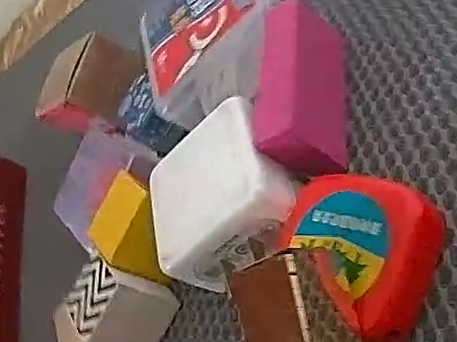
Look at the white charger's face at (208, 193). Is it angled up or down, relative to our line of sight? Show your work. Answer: Normal (right, down, forward): [-0.69, -0.35, -0.63]
Result: Up.
